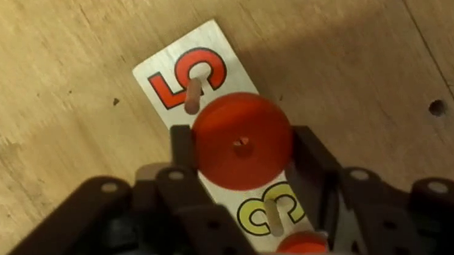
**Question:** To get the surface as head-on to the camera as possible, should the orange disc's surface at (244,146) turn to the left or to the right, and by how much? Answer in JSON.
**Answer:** {"turn": "left", "degrees": 5}

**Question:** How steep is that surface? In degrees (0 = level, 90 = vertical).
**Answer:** 11 deg

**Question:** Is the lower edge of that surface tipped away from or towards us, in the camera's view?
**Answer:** away

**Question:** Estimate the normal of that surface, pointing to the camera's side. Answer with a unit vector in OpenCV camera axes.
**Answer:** x=0.05, y=0.13, z=-0.99

